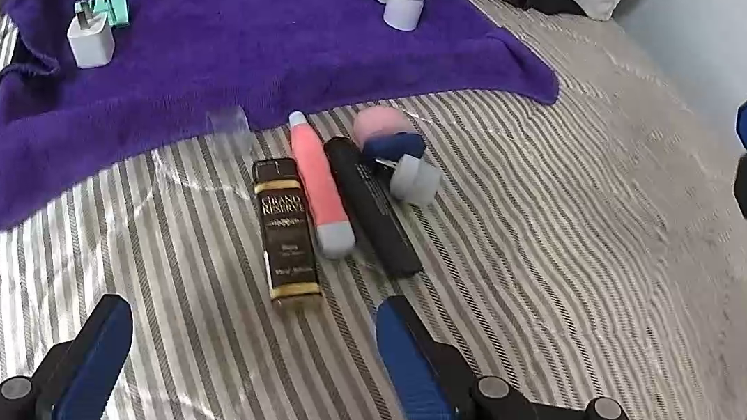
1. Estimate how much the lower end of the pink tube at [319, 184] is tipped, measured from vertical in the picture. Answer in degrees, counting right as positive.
18
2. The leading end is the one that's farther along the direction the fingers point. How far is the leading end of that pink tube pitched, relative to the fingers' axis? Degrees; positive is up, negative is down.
40
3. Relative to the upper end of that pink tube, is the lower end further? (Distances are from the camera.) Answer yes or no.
no
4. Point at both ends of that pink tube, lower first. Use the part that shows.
[341, 258] and [294, 111]
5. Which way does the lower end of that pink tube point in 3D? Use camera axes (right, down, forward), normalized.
x=0.32, y=0.84, z=-0.45
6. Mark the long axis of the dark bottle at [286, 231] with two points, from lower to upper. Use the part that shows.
[299, 304] and [272, 157]
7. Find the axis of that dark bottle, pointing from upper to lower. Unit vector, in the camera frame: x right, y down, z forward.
x=0.26, y=0.84, z=-0.47
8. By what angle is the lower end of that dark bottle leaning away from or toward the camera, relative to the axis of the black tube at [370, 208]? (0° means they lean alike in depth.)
toward by 7°
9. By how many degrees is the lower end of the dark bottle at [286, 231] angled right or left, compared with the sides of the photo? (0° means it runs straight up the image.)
right by 10°
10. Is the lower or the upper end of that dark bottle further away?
upper
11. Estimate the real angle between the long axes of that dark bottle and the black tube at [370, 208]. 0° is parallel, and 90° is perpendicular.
14°
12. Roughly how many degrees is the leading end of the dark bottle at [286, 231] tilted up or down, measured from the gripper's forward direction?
up by 40°
